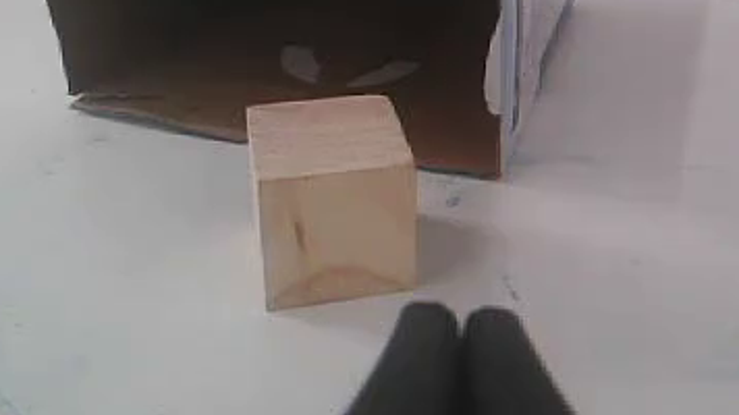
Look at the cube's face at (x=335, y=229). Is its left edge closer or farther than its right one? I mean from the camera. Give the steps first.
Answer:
Normal (right, down, forward): (0.18, 0.54, -0.82)
Result: Closer.
